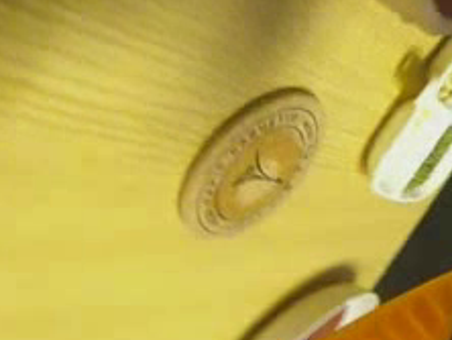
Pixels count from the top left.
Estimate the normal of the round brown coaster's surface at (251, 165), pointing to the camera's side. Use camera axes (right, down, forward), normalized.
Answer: [0.69, 0.52, -0.51]
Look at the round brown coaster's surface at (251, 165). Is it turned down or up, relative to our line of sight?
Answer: down
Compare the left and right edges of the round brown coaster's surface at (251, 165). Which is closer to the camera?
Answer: the left edge
